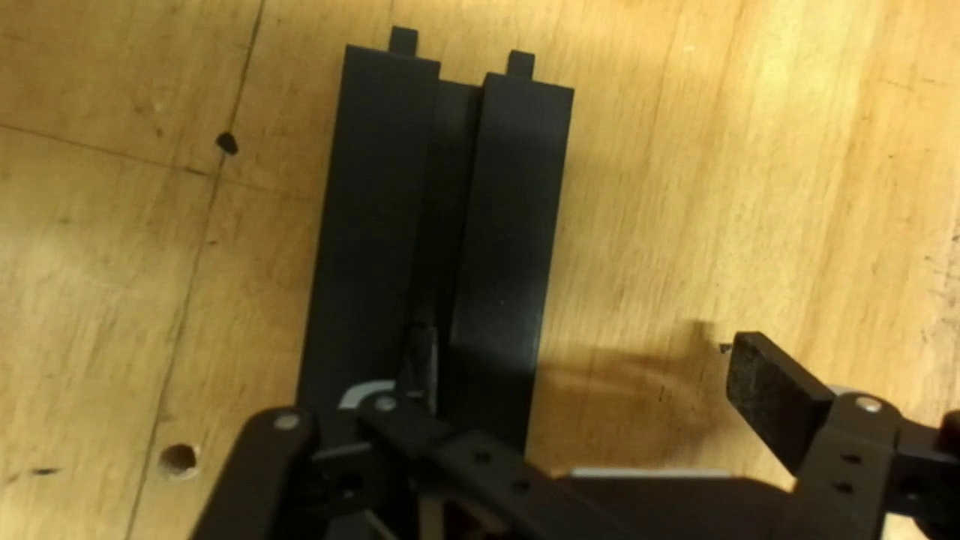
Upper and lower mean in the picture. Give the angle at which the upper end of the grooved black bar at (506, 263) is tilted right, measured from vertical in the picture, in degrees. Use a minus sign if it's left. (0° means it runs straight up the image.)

8

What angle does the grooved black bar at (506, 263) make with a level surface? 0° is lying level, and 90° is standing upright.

0°

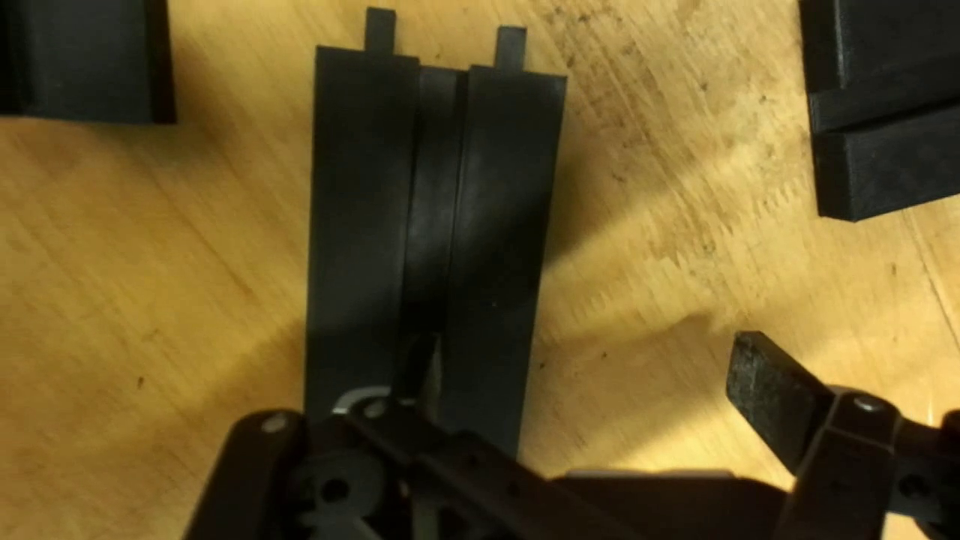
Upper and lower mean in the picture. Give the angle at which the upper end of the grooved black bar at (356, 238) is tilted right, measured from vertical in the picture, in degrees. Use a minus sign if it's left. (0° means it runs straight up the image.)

3

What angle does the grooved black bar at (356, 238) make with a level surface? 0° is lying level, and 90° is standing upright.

1°

